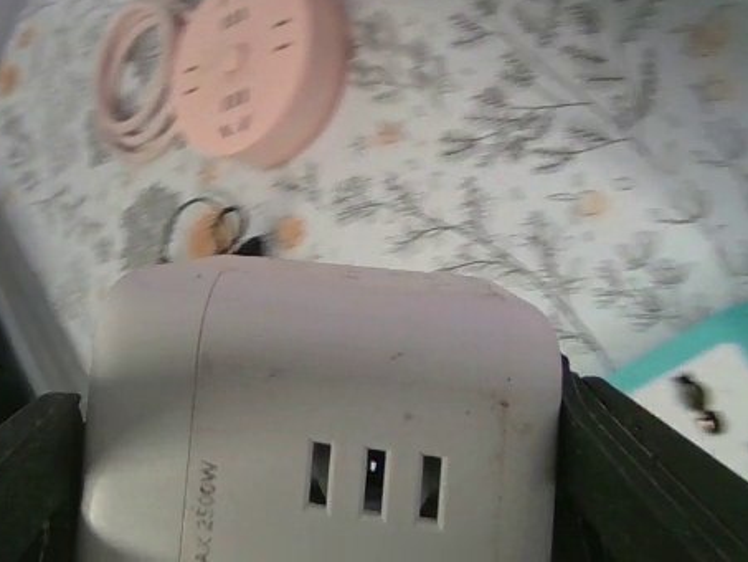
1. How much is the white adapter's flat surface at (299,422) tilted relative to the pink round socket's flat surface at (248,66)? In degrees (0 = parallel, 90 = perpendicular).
35 degrees
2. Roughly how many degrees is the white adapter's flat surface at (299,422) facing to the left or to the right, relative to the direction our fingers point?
left by 5 degrees
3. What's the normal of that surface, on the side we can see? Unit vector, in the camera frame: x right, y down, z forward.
x=-0.01, y=0.03, z=-1.00
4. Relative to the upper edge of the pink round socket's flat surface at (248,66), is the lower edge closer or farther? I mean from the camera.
closer
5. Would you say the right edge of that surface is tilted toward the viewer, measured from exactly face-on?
yes
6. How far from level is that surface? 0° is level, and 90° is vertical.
1 degree
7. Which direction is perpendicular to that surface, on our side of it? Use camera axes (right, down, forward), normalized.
x=-0.58, y=-0.08, z=-0.81
